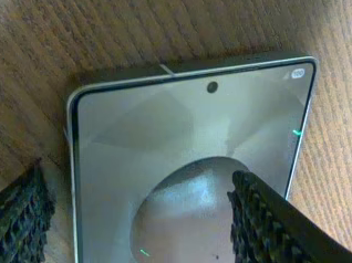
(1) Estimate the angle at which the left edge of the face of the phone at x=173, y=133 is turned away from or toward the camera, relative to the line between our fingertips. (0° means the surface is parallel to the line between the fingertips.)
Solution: 25° toward.
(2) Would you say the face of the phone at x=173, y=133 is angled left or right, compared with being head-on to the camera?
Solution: Right.
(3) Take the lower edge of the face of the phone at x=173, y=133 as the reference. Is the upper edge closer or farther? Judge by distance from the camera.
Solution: Closer.
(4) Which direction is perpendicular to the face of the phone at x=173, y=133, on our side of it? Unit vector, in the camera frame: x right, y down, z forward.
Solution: x=0.47, y=0.51, z=-0.72
